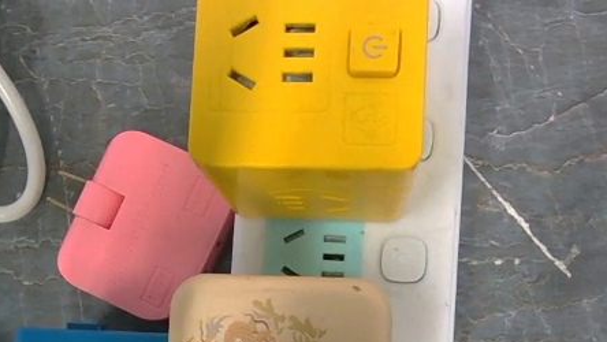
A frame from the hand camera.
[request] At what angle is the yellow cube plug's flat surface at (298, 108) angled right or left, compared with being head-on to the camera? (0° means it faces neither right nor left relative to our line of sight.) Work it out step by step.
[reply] Normal (right, down, forward): x=-0.04, y=-0.25, z=-0.97
Result: Left by 3°.
